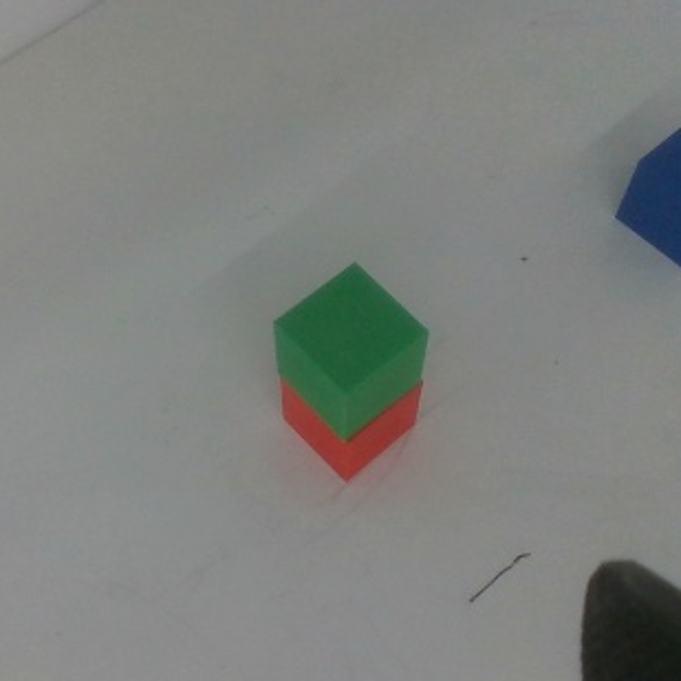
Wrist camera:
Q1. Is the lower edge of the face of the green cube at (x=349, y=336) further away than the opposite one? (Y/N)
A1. N

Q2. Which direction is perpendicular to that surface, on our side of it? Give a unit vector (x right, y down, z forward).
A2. x=-0.05, y=-0.38, z=-0.93

